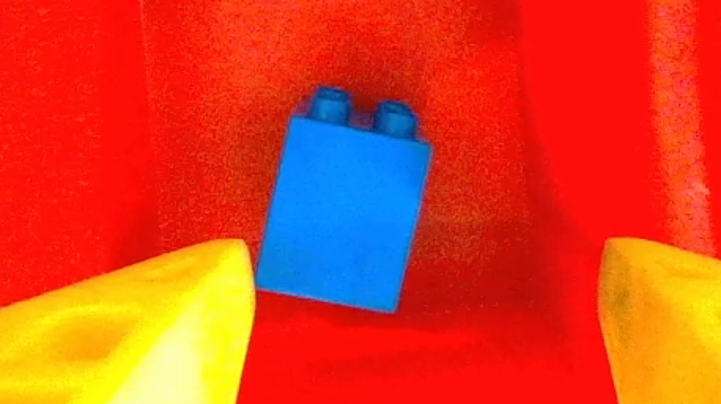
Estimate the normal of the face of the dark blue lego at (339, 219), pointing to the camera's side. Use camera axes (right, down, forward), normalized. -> [0.00, 0.29, -0.96]
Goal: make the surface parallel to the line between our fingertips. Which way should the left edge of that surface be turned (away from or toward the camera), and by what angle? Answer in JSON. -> {"turn": "away", "degrees": 5}
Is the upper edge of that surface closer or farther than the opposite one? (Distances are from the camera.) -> Closer.
